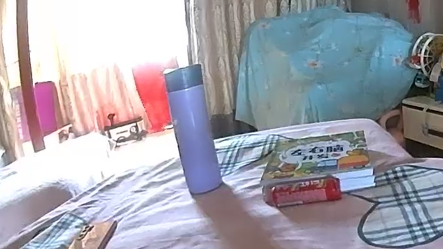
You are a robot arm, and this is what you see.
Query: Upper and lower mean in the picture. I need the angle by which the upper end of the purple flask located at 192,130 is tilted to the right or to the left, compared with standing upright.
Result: 2 deg right
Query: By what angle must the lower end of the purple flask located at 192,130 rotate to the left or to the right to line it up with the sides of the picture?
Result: Turn it 11 deg left
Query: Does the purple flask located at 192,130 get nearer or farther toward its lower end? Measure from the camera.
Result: Farther
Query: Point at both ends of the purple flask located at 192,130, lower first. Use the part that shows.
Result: 207,192 and 182,67
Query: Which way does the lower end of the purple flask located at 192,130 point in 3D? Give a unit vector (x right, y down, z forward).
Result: (0.20, 0.97, 0.14)
